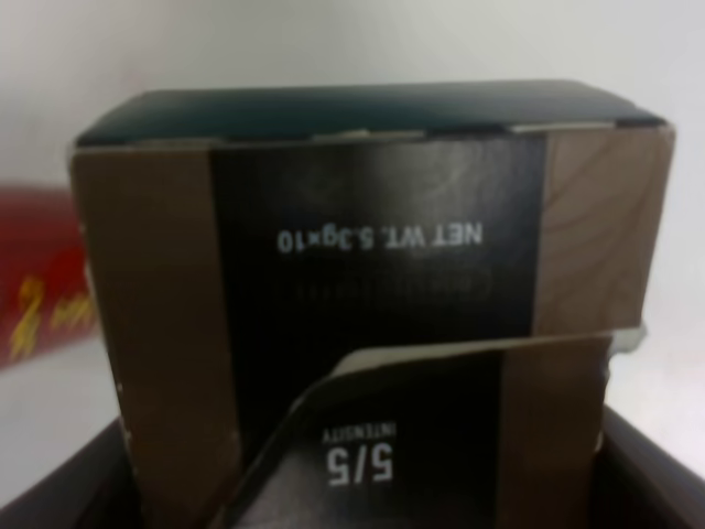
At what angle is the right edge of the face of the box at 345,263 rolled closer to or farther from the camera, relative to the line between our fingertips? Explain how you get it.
Normal (right, down, forward): (0.09, 0.36, -0.93)
Line between the fingertips: (1.00, 0.01, 0.03)
Result: 4 deg farther from the camera
